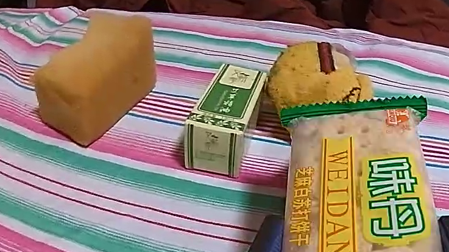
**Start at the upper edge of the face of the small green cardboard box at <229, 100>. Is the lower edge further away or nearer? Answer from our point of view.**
nearer

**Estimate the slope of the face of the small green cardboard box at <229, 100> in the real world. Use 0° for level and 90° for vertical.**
2°

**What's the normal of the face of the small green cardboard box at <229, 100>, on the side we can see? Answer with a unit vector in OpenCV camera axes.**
(0.05, -0.81, -0.59)

